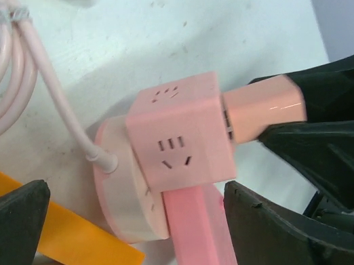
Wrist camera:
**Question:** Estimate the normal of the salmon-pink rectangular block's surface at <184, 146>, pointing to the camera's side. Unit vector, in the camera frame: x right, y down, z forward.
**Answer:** x=-0.09, y=0.40, z=-0.91

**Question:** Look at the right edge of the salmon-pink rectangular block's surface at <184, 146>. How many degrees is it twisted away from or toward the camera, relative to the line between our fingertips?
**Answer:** toward by 10 degrees

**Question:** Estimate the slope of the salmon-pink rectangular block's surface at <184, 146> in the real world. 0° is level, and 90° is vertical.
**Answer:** 54 degrees

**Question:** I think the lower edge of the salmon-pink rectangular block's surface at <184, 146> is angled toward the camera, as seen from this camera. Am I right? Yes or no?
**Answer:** no

